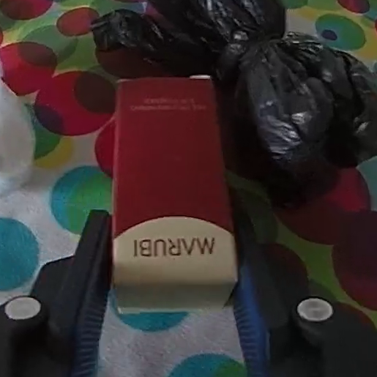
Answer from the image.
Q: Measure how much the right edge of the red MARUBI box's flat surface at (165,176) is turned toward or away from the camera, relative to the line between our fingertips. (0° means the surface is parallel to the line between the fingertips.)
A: 0 degrees.
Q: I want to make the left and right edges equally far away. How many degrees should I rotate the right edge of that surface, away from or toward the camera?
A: 0 degrees.
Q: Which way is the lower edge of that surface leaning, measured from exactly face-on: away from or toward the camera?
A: Toward the camera.
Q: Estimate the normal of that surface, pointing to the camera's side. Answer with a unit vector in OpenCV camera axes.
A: [0.05, -0.49, -0.87]
